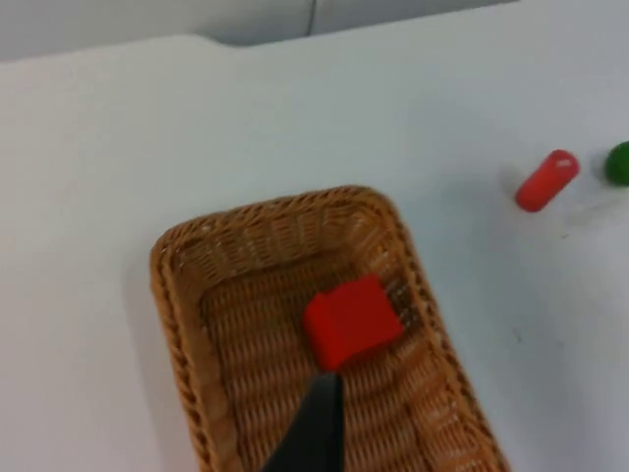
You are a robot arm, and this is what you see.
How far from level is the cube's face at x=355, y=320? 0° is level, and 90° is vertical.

3 degrees

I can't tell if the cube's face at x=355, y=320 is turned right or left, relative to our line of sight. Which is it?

Right

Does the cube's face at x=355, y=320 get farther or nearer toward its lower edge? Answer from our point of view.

Nearer

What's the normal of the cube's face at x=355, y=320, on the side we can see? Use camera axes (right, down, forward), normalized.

(0.20, -0.45, -0.87)

